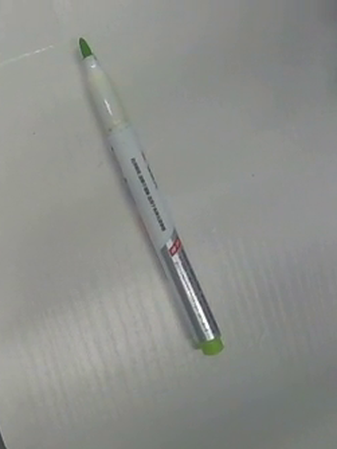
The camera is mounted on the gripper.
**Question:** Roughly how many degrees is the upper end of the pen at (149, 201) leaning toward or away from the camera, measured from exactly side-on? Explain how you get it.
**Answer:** Ends: upper (80, 39); lower (214, 355)
Axis, lower to upper (right, down, forward): x=-0.39, y=-0.90, z=-0.18
Result: 8° toward

